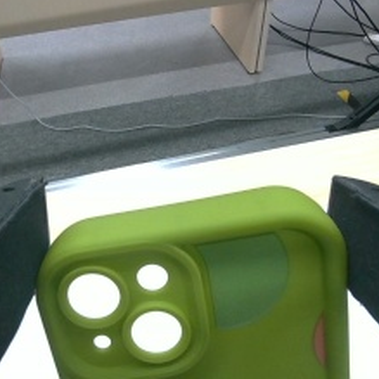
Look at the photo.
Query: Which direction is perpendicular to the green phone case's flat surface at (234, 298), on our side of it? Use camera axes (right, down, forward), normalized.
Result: x=0.07, y=0.23, z=-0.97
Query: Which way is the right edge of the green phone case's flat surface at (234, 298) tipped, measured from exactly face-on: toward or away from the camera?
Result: away
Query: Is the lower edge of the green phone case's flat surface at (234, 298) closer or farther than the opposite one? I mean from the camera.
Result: farther
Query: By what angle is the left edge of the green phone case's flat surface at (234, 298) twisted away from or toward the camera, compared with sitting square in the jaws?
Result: 1° away
